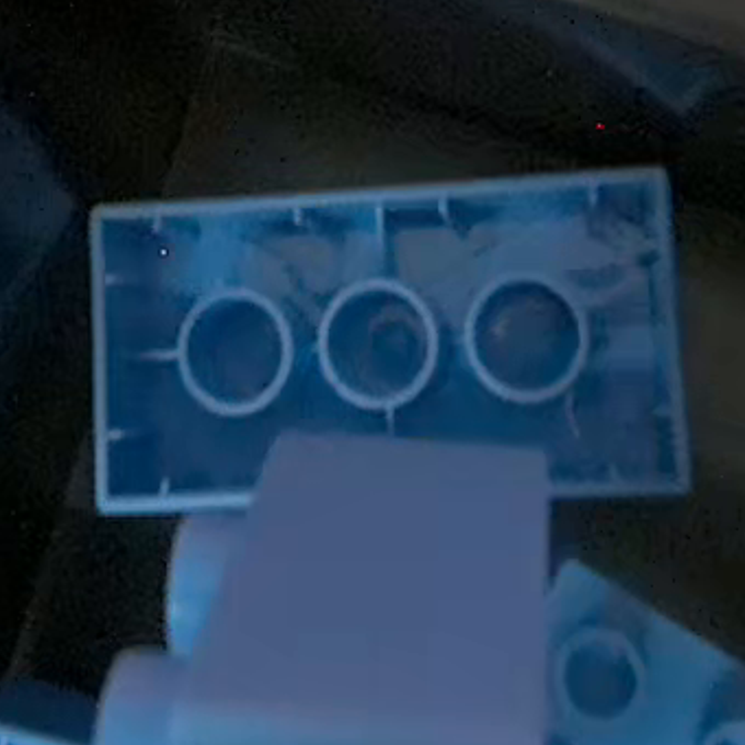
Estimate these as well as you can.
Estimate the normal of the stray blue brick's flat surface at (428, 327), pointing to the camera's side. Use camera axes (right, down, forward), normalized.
[-0.14, 0.13, -0.98]
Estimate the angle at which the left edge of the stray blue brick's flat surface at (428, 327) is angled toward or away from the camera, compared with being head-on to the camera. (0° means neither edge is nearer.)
6° away
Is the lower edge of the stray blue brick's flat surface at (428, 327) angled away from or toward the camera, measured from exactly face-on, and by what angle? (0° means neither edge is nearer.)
6° away
